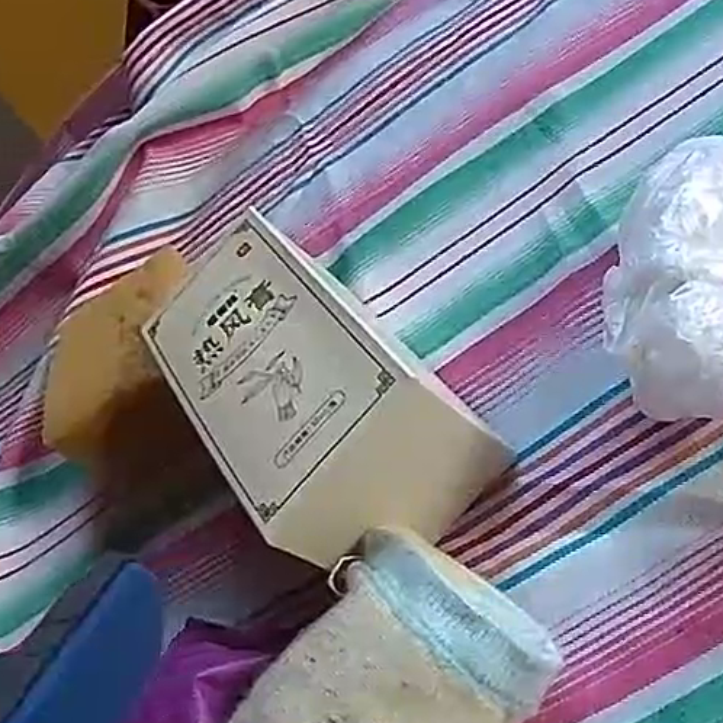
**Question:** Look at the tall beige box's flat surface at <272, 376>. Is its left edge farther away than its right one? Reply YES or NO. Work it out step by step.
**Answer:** Normal (right, down, forward): (-0.55, -0.45, -0.70)
Result: YES

